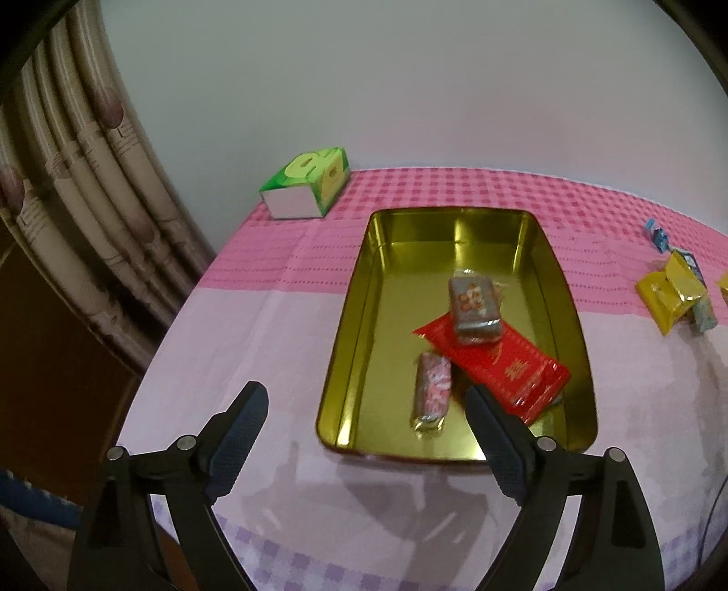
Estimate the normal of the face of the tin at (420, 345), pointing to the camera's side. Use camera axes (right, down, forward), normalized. x=-0.18, y=-0.64, z=-0.75
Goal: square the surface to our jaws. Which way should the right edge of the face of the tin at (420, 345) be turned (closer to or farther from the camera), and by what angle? Turn it 11° farther from the camera.
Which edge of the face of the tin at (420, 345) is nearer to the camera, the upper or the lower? Lower.
